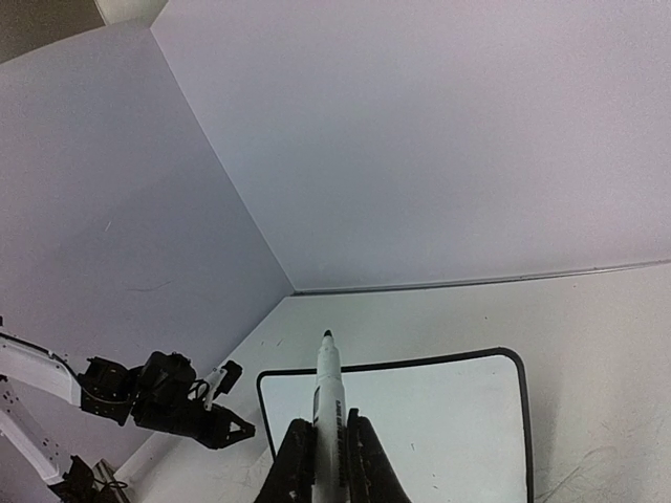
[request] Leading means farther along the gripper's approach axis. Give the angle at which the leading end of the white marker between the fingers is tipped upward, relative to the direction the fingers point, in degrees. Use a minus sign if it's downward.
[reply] -11
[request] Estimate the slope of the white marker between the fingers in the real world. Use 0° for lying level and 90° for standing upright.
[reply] 6 degrees
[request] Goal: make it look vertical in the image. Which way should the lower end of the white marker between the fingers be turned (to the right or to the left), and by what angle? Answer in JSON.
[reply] {"turn": "none", "degrees": 0}
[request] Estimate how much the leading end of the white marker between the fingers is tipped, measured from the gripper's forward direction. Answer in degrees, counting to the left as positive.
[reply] 0
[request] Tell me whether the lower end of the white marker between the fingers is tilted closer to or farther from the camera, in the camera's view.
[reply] Closer
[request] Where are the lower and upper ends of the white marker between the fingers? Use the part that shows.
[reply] (330,502) and (329,330)
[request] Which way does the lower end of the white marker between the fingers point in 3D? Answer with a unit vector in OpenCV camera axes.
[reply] [0.02, 0.26, -0.96]
